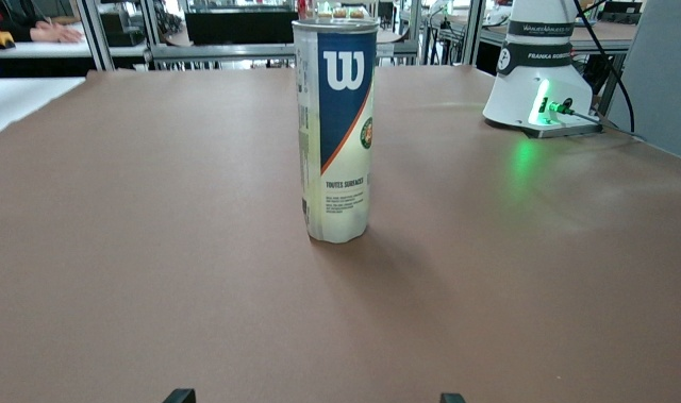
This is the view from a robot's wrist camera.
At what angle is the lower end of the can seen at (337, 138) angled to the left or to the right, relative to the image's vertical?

1° left

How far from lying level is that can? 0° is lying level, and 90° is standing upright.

89°

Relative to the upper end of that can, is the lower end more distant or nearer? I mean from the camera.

more distant

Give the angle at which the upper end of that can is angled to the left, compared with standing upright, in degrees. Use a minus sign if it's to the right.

-1

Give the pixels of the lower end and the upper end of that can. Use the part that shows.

(336, 242) and (338, 19)

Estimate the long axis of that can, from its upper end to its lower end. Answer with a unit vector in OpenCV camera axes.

[-0.01, 0.89, 0.45]

